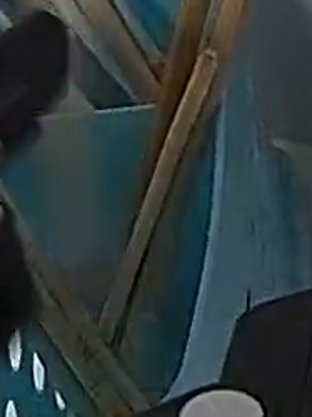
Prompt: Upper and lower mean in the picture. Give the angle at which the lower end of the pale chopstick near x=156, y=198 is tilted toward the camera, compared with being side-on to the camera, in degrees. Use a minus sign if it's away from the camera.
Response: -31

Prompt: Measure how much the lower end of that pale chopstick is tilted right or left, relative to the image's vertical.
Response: Left by 21 deg.

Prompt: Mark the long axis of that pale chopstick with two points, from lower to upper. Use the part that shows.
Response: x=101, y=345 and x=214, y=51

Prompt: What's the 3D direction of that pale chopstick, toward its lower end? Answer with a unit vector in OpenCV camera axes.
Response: (-0.32, 0.80, 0.51)

